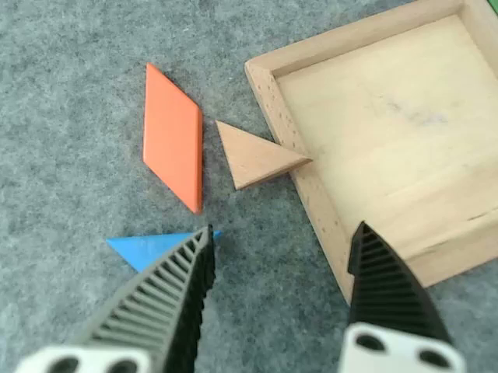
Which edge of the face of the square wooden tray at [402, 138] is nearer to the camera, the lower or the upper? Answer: The lower edge
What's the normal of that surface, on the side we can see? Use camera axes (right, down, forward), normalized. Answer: x=0.02, y=-0.21, z=-0.98
